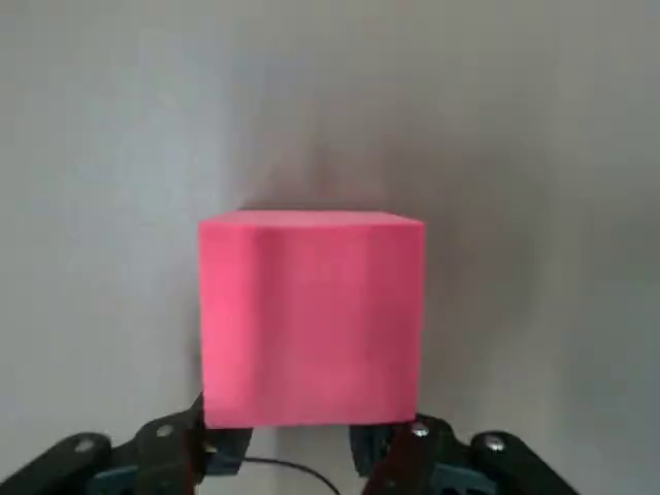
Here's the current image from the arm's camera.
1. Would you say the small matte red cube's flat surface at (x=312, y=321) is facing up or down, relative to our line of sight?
down
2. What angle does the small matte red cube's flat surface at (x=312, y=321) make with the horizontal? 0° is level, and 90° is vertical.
3°
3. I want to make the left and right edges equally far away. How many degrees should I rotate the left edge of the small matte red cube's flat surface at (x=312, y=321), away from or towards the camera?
0°
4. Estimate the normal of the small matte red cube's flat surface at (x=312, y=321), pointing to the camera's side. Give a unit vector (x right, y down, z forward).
(0.04, 0.10, -0.99)
